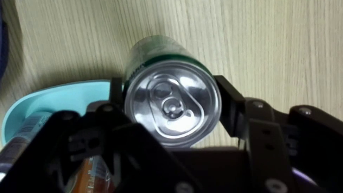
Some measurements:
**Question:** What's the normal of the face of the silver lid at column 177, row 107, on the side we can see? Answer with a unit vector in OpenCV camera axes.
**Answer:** [0.12, 0.26, -0.96]

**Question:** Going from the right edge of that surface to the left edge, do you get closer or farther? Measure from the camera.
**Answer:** closer

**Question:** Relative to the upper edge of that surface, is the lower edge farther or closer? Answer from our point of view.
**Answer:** farther

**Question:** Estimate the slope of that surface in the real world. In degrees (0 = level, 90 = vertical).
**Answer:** 11 degrees

